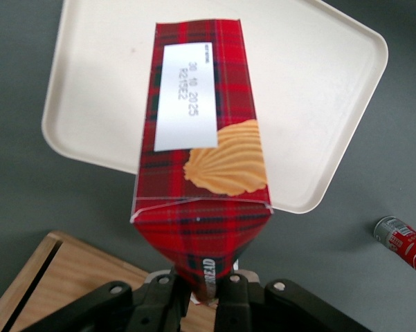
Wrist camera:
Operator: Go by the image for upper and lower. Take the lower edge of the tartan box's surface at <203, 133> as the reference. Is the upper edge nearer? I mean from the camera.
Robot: No
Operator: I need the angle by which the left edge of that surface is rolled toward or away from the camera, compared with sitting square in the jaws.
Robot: 3° away from the camera
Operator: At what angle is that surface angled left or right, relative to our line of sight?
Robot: 8° left
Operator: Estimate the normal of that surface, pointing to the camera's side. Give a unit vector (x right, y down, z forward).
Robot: (-0.11, -0.48, -0.87)
